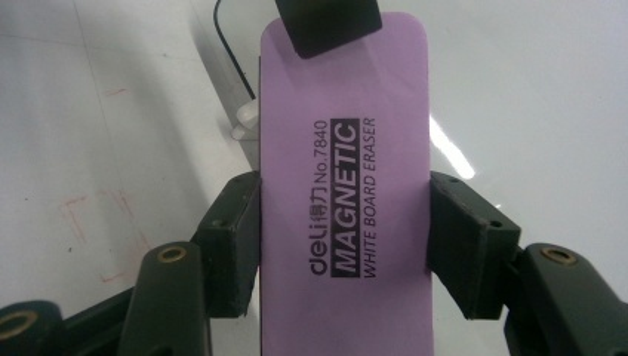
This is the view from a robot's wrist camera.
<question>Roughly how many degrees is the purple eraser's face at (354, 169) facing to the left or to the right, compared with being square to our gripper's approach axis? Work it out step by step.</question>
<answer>Normal (right, down, forward): (-0.04, 0.02, -1.00)
Fingers: (-0.01, -0.31, 0.95)
Result: 3 deg to the left</answer>
